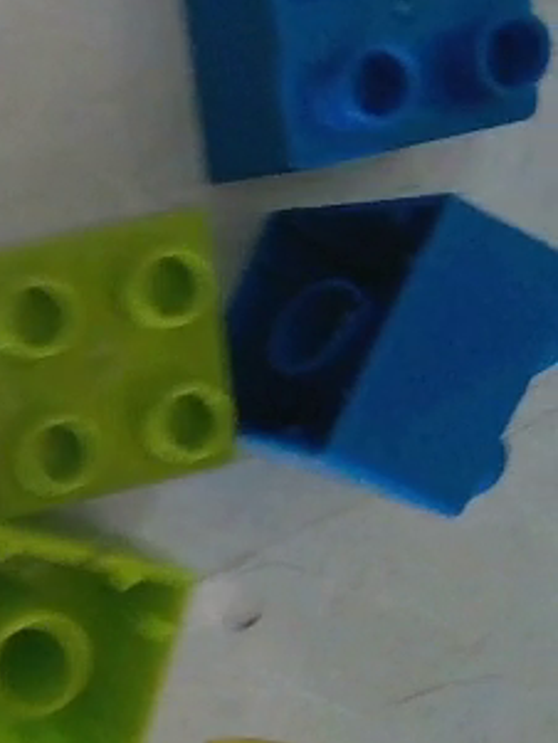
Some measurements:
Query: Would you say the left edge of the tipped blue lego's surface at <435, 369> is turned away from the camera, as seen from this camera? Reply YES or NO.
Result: NO
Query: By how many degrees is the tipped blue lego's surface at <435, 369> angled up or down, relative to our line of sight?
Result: down by 9°
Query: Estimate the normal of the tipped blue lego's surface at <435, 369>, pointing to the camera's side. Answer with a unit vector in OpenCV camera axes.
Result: x=0.58, y=0.12, z=-0.81
